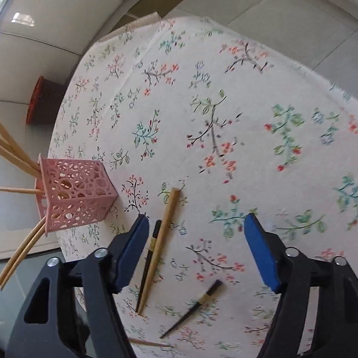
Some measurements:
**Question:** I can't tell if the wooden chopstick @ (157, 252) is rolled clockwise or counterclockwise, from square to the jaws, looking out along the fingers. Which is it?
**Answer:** Clockwise

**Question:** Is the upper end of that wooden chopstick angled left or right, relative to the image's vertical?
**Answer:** Right

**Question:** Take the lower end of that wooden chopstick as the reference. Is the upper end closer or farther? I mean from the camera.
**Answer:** Closer

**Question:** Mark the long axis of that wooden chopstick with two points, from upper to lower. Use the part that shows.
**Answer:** (176, 188) and (139, 315)

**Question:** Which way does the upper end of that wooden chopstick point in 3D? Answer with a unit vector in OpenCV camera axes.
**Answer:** x=0.30, y=-0.92, z=-0.25

